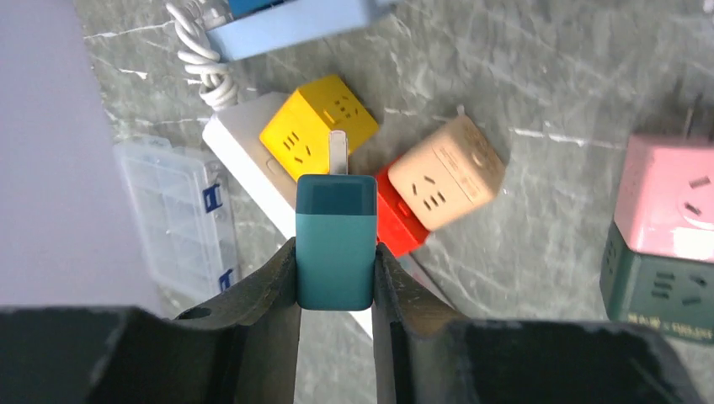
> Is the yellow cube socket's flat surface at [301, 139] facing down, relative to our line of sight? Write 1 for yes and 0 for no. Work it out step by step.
Normal (right, down, forward): x=-0.45, y=0.43, z=-0.78
Result: 1
